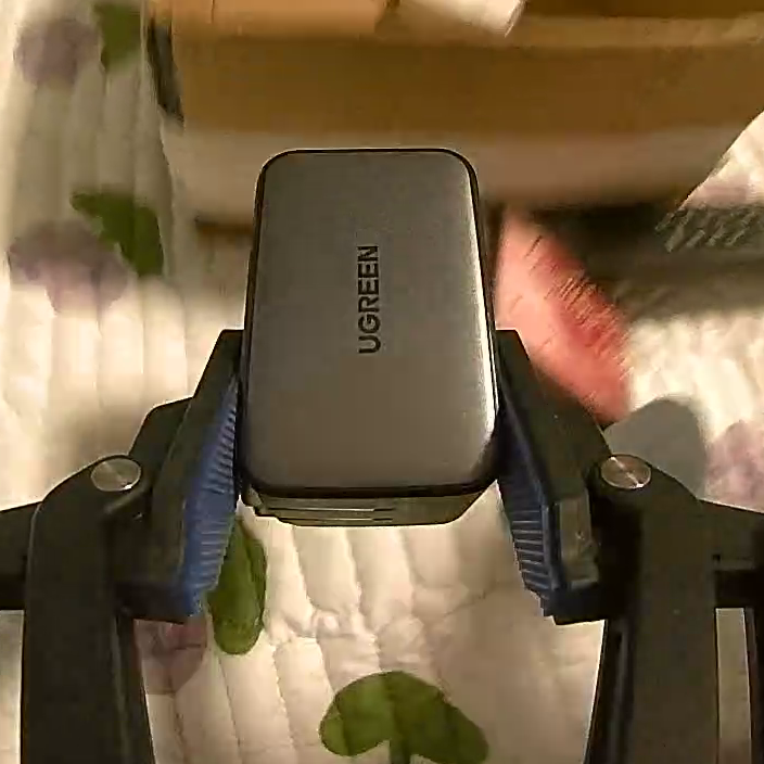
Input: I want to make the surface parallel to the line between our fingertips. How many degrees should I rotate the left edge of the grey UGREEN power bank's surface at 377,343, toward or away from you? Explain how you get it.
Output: Normal (right, down, forward): [-0.01, -0.32, -0.95]
Line between the fingertips: [1.00, 0.00, 0.04]
Result: Turn it toward me by 2°
